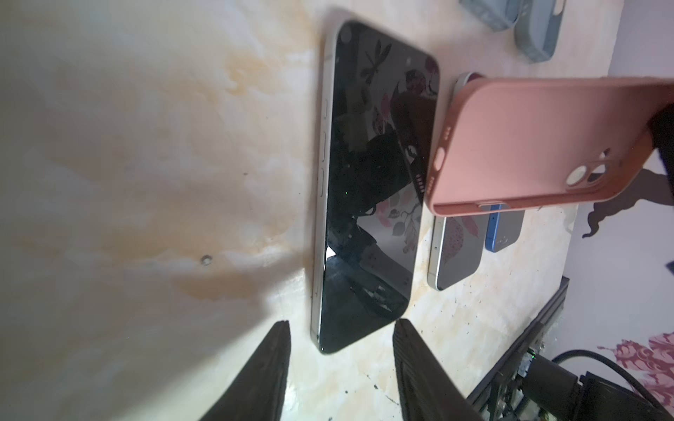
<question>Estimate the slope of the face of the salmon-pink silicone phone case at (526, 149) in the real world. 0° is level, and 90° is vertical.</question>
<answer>34°</answer>
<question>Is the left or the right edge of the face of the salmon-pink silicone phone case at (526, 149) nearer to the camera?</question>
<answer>the left edge</answer>
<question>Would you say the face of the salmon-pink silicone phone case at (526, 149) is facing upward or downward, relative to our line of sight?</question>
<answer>downward</answer>
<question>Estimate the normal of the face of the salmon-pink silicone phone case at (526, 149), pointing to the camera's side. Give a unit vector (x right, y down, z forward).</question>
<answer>[0.19, 0.64, -0.74]</answer>
